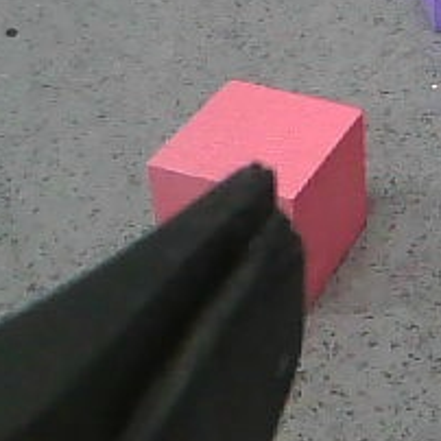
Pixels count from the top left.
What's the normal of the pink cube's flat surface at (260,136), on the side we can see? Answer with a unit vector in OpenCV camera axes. x=-0.12, y=-0.75, z=-0.65
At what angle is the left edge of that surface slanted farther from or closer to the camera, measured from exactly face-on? 9 degrees farther
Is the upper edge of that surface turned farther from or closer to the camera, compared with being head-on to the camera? Farther
